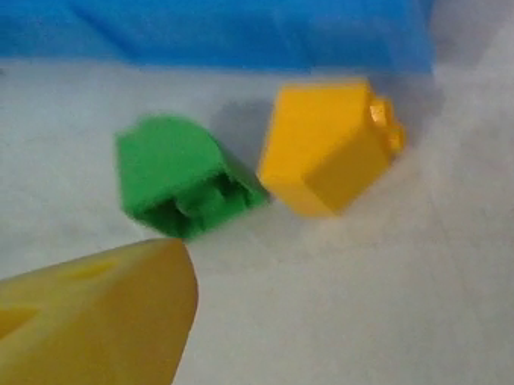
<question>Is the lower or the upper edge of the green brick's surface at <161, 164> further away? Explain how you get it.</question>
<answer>Normal (right, down, forward): [-0.42, -0.36, -0.83]
Result: Upper</answer>
